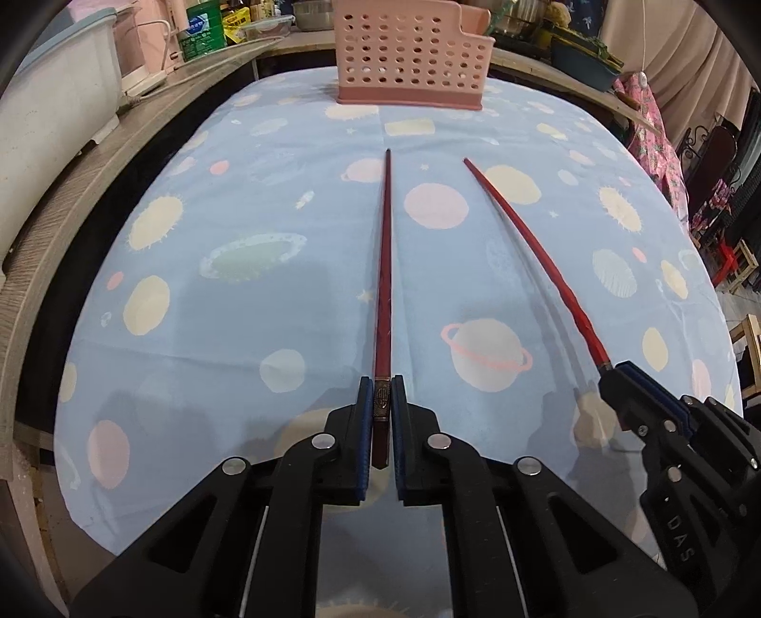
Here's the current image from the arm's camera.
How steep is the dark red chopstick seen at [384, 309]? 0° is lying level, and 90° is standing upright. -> 5 degrees
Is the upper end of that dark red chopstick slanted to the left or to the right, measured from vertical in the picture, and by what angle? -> to the right by 2 degrees
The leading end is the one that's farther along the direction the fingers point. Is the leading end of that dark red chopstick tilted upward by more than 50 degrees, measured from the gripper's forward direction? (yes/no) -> no
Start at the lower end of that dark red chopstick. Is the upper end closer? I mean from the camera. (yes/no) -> no
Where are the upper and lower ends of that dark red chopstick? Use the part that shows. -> [388, 149] and [379, 468]
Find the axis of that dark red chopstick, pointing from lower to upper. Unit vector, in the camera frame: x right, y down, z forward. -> x=0.03, y=-0.84, z=0.55
